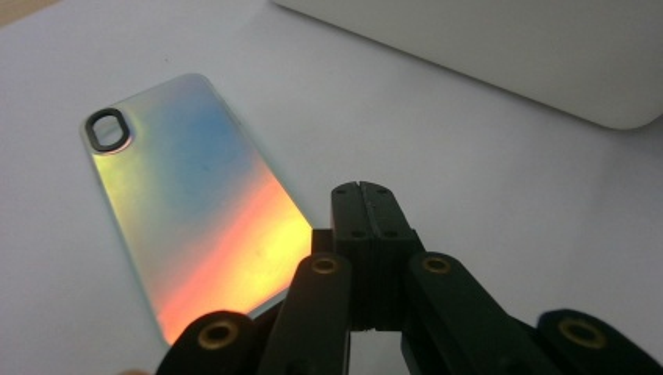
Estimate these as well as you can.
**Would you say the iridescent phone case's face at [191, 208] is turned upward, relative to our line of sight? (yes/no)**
Yes.

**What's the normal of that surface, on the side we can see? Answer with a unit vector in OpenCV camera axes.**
(0.01, -0.54, -0.84)

